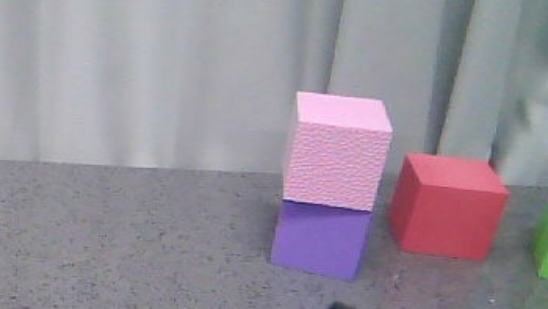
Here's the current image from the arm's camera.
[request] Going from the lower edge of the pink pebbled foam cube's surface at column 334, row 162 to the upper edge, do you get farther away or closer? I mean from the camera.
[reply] closer
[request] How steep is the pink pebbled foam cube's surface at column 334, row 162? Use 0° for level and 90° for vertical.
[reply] 90 degrees
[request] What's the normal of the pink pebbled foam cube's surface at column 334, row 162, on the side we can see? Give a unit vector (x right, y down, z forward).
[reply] x=-0.05, y=0.38, z=-0.92
